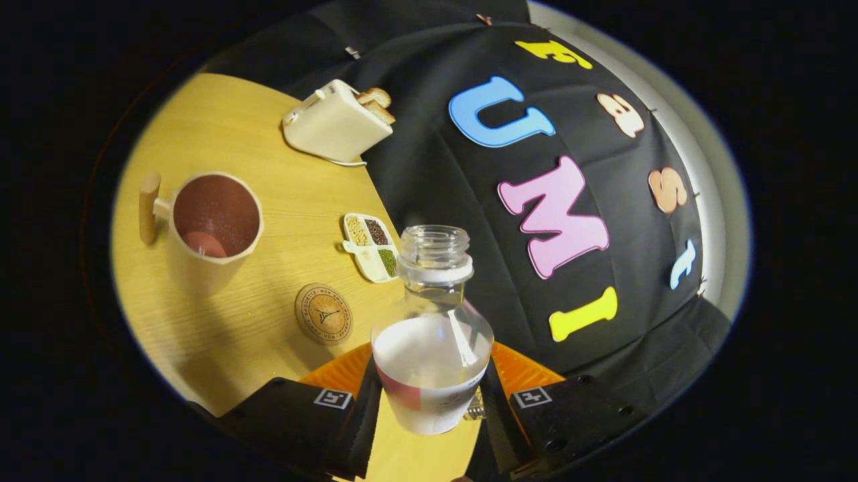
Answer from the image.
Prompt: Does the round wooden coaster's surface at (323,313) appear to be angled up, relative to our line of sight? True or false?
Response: True

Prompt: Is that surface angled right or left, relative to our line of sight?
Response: Right

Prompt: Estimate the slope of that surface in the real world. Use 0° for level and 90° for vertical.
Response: 1°

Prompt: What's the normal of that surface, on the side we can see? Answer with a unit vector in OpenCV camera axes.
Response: x=0.82, y=-0.47, z=-0.32

